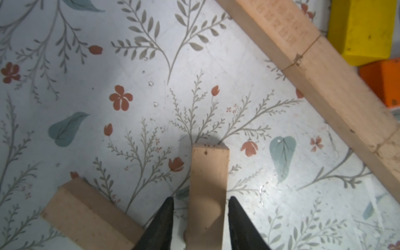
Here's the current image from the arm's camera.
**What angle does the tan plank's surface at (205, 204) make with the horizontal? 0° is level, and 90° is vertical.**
1 deg

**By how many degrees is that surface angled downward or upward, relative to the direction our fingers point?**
up by 24 deg

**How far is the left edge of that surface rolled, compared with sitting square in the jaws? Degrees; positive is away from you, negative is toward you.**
1

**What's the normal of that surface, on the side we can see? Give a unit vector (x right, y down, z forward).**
[-0.02, 0.06, -1.00]

